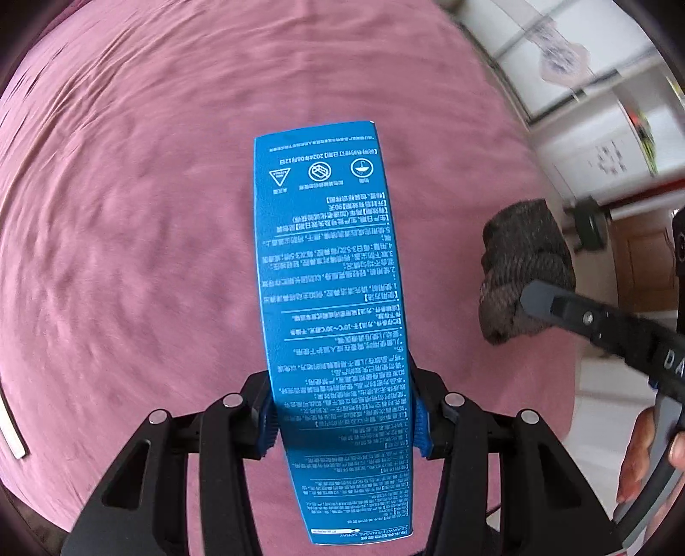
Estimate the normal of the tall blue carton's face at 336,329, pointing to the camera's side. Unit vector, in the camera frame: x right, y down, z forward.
[0.01, -0.06, -1.00]

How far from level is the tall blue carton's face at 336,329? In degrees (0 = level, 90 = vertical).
15°

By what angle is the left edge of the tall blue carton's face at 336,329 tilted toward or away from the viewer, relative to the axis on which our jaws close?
0°

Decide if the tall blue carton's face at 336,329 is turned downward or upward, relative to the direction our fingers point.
Upward

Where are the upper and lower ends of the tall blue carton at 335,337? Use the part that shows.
316,123 and 360,545

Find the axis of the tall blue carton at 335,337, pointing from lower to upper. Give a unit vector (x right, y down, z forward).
[-0.10, -0.99, 0.06]

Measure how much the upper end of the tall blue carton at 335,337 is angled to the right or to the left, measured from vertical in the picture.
To the left by 6°

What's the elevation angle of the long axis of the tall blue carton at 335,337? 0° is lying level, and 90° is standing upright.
3°

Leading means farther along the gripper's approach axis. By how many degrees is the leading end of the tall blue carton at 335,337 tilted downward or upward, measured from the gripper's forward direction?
Upward by 73°

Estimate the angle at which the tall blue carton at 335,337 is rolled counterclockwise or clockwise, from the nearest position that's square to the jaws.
Counterclockwise by 6°

